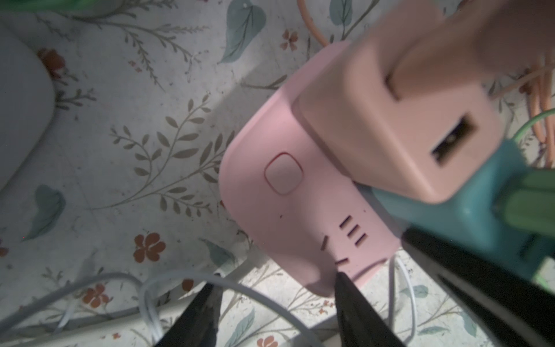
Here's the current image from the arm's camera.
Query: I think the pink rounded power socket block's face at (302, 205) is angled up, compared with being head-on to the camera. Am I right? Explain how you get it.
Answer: Normal (right, down, forward): [0.17, 0.15, -0.97]
Result: No.
